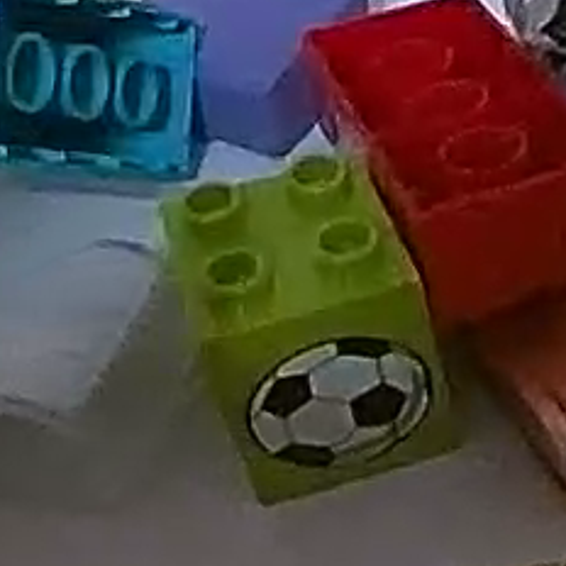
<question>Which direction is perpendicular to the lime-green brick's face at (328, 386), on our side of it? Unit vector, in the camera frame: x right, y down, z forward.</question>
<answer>(0.16, 0.62, -0.77)</answer>
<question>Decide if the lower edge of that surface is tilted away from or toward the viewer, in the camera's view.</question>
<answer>away from the viewer</answer>
